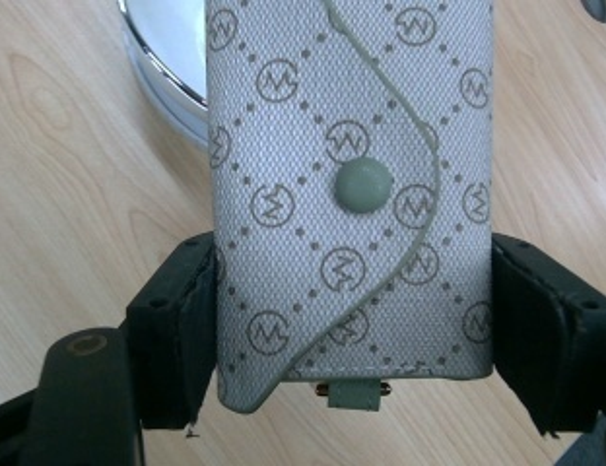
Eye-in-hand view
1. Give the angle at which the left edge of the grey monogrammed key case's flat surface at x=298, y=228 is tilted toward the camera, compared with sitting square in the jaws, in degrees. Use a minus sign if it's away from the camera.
1
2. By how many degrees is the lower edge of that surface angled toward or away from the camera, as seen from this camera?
away by 3 degrees
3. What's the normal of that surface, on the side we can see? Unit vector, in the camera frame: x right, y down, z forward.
x=0.00, y=0.07, z=-1.00
